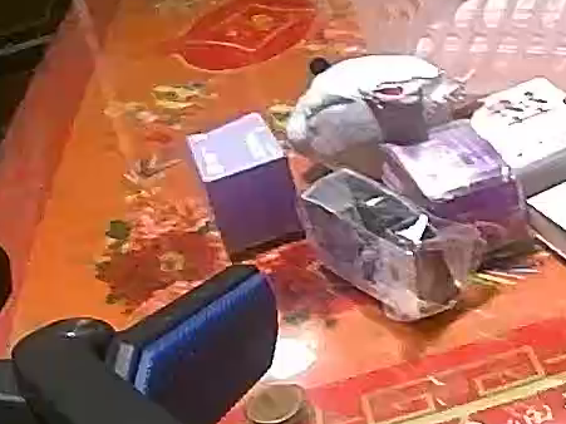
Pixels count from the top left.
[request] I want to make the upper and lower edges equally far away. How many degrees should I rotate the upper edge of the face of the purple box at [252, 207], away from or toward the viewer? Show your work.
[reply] Normal (right, down, forward): (0.17, 0.46, -0.87)
Result: turn it away from the viewer by 28°
